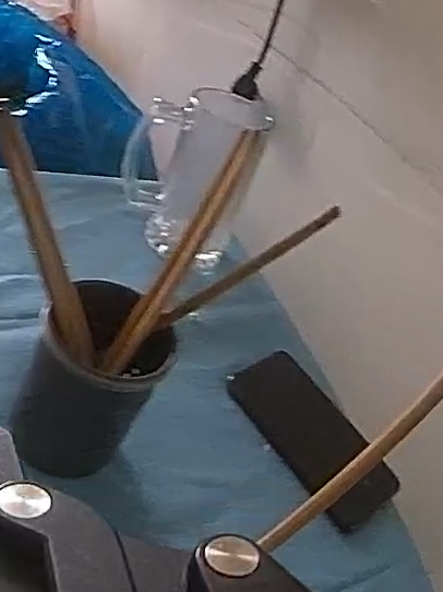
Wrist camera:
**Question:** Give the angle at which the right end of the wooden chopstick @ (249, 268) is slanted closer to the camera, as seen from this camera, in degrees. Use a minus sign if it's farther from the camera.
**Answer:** 15

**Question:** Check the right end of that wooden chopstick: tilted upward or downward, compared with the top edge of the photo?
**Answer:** up

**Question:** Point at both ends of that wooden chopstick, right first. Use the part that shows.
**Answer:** (340, 208) and (155, 325)

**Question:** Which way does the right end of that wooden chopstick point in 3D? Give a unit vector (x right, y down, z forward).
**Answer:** x=0.83, y=-0.47, z=-0.31

